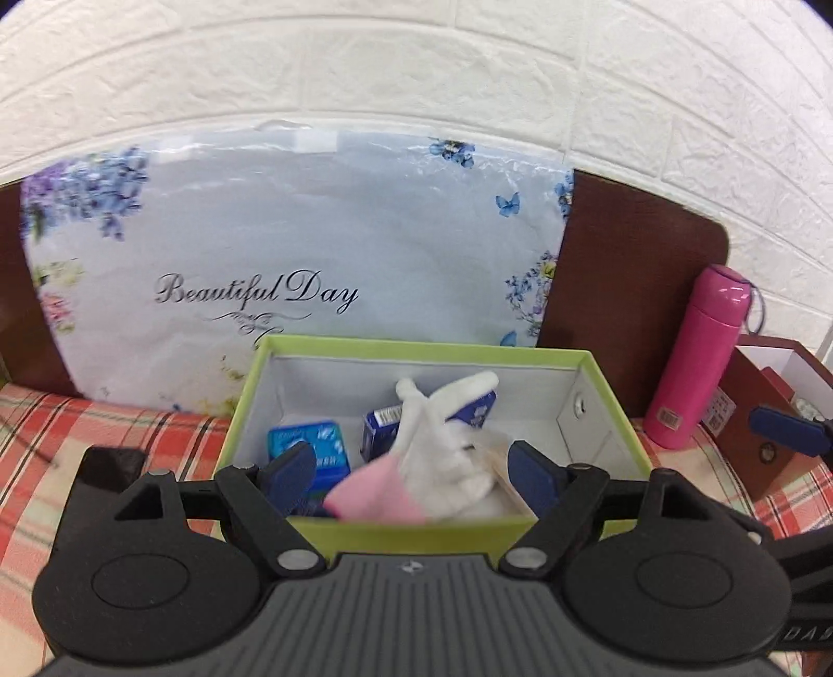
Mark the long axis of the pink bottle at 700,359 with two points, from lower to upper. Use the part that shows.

661,446 and 730,268

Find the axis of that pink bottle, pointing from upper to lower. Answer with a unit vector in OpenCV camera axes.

[-0.05, 0.88, 0.46]

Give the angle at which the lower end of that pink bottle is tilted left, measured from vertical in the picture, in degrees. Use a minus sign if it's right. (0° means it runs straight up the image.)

21

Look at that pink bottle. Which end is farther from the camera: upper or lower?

lower

